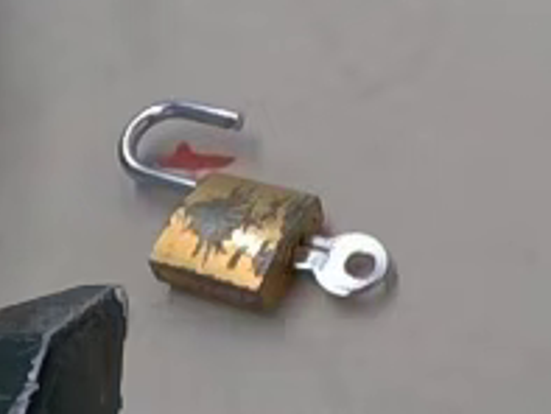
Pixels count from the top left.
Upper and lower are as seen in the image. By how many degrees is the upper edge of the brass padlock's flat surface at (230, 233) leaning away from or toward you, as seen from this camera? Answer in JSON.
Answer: {"direction": "away", "degrees": 44}
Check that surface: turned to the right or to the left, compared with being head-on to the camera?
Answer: left
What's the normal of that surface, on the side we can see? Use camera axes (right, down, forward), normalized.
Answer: [-0.22, -0.69, -0.69]
